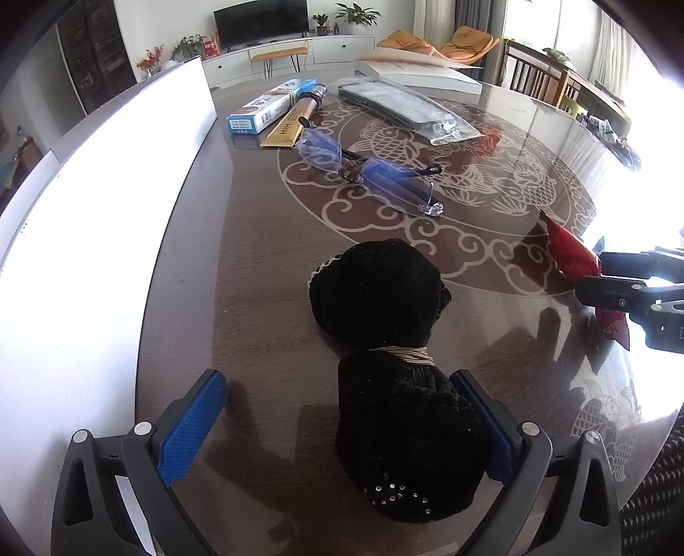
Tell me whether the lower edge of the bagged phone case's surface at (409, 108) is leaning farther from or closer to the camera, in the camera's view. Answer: closer
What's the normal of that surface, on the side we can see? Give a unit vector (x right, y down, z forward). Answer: [-0.02, -0.51, -0.86]
